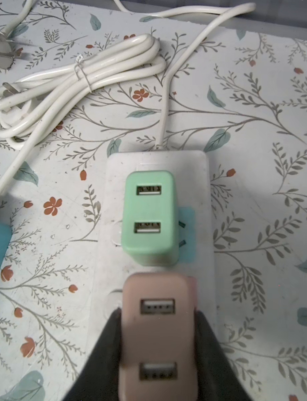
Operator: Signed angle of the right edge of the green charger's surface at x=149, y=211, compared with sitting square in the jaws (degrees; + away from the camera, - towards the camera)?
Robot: -6
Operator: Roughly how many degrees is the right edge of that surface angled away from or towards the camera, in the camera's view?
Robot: 8 degrees towards the camera
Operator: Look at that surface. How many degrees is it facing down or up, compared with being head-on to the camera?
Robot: 17 degrees up
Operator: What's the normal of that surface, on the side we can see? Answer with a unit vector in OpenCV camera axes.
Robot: (-0.11, -0.34, -0.93)
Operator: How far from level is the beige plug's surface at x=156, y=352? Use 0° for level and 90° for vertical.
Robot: 6 degrees
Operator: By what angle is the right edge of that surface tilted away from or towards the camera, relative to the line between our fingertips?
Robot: 4 degrees towards the camera
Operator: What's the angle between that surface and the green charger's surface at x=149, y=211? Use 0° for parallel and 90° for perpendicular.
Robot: 6 degrees
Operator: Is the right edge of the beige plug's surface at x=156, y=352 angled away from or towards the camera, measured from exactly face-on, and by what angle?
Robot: 4 degrees towards the camera
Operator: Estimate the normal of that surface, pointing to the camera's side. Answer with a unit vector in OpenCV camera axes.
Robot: (-0.08, -0.25, -0.97)
